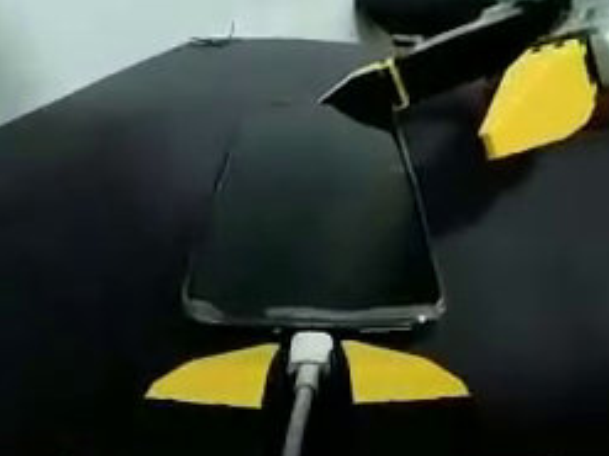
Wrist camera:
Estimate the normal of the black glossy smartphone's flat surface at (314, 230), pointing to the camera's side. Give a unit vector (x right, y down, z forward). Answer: [-0.01, -0.83, -0.56]
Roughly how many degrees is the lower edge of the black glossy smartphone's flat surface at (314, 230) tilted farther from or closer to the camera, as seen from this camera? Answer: closer to the camera by 56°
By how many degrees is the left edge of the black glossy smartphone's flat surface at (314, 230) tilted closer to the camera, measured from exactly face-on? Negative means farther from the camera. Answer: 0
